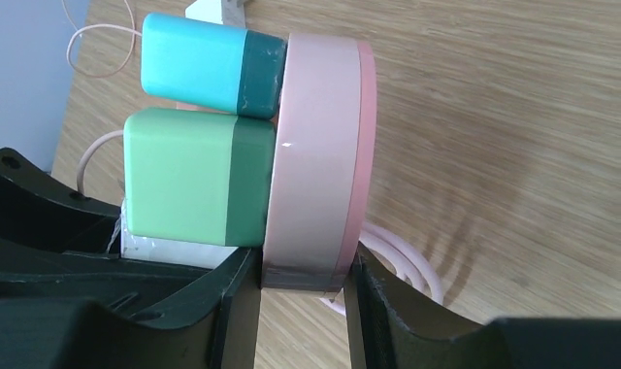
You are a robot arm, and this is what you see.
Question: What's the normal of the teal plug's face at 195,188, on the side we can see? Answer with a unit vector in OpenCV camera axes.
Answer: (-0.02, 0.26, -0.97)

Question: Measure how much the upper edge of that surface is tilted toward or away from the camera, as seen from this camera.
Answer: toward the camera by 16°

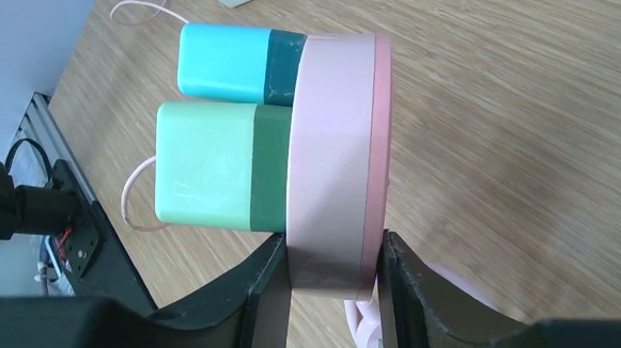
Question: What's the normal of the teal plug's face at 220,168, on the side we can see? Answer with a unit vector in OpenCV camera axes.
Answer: (-0.27, -0.01, -0.96)

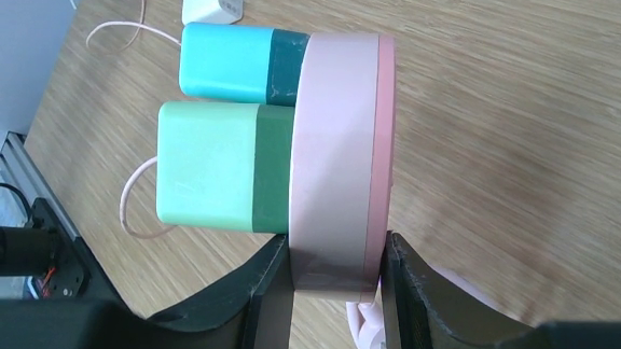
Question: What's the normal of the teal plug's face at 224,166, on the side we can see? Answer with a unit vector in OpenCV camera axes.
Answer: (-0.16, 0.03, -0.99)

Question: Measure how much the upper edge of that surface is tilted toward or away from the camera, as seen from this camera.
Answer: toward the camera by 1°

